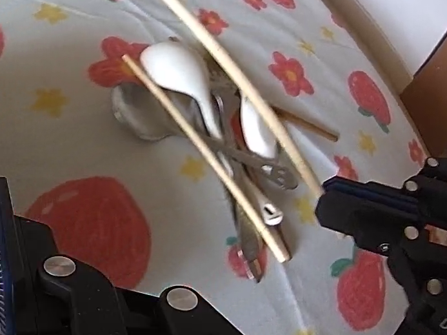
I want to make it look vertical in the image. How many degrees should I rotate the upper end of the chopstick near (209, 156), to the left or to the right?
turn it right by 38°
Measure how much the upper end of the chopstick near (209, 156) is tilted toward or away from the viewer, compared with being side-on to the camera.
away by 5°
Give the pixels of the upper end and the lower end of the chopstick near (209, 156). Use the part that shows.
(123, 54) and (284, 263)
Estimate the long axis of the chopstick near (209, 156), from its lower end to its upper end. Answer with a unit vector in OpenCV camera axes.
(-0.64, -0.77, 0.03)
